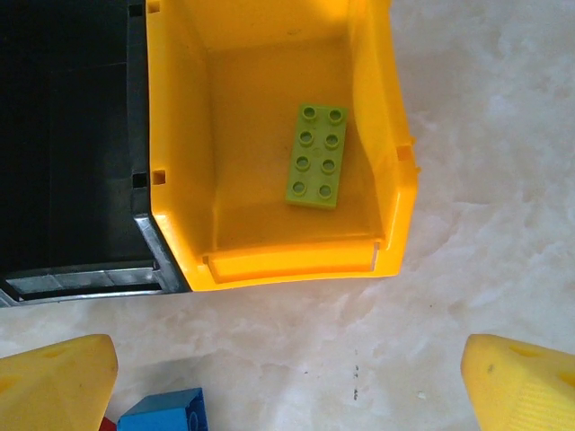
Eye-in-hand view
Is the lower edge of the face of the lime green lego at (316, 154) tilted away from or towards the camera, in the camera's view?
Towards
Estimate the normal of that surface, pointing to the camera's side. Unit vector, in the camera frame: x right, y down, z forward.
x=-0.11, y=-0.13, z=-0.99
